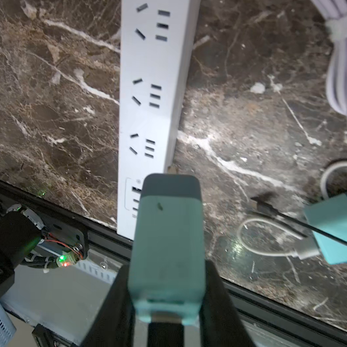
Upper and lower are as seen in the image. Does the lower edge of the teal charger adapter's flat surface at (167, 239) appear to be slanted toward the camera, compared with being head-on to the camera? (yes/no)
yes
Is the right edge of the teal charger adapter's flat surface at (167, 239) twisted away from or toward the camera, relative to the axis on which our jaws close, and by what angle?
0°
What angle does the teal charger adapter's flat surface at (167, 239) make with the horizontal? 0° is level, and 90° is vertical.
75°
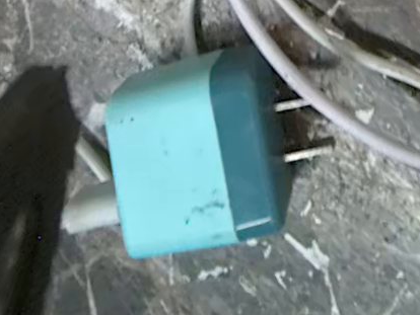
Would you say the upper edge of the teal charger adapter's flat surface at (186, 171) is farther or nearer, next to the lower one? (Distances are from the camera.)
nearer
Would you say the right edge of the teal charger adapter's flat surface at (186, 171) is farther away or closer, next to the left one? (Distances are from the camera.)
closer
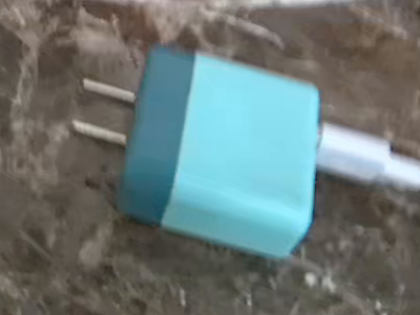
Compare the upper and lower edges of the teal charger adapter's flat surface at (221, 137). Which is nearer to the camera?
the lower edge
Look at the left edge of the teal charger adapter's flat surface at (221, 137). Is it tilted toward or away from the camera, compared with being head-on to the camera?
toward the camera
